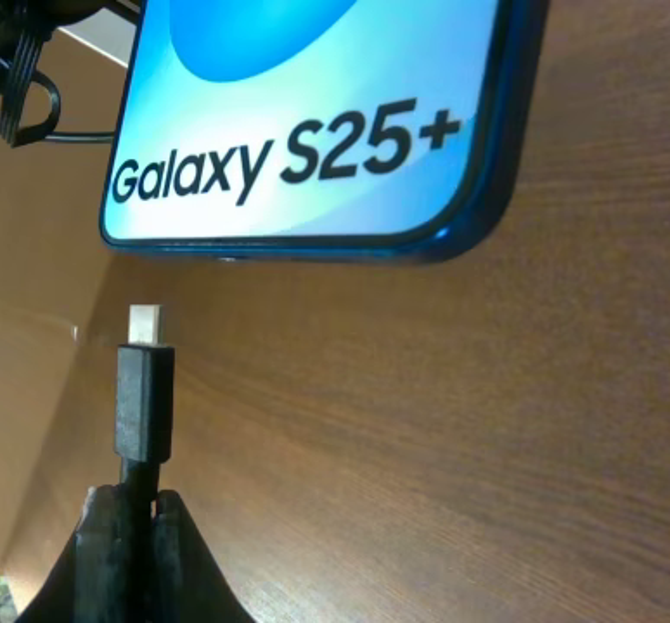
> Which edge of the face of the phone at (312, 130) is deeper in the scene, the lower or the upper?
Upper.
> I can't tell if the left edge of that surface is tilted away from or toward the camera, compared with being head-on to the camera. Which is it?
Away.
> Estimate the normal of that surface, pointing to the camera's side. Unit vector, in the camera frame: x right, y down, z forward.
[-0.52, -0.19, -0.83]
